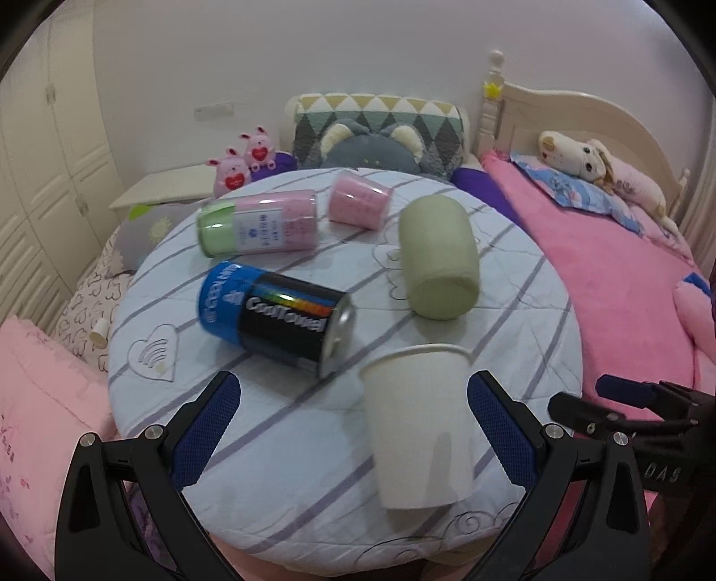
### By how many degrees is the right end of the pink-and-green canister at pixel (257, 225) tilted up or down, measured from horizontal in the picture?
up by 6°

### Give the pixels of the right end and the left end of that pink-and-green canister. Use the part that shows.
(318, 220) and (196, 233)

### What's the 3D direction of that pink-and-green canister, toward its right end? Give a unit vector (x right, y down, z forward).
x=0.99, y=-0.07, z=0.12

